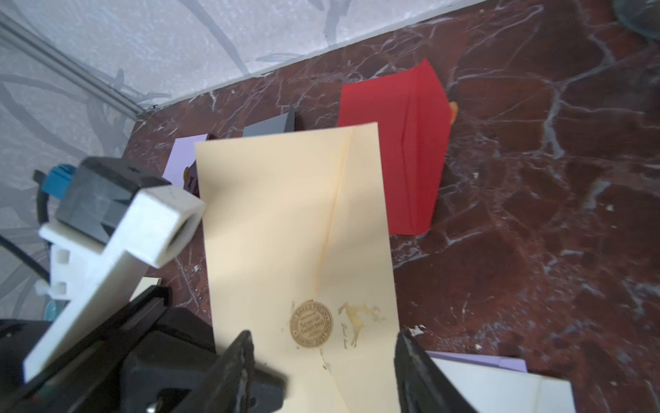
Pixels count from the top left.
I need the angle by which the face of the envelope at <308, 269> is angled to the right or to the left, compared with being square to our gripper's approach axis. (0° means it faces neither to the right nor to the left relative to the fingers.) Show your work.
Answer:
Normal (right, down, forward): [0.15, -0.04, -0.99]
Fingers: [-0.02, -0.44, 0.90]
Result: 8° right
